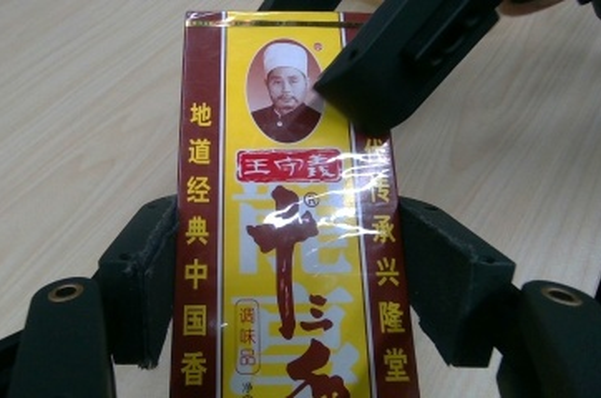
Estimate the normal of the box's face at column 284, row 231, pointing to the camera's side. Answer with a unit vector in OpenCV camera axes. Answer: x=0.14, y=-0.22, z=-0.97
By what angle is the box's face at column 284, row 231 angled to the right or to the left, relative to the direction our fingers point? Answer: 1 deg to the right
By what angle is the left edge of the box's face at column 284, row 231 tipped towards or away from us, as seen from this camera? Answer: 6 deg towards us
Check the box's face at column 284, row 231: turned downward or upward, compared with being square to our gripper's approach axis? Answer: upward
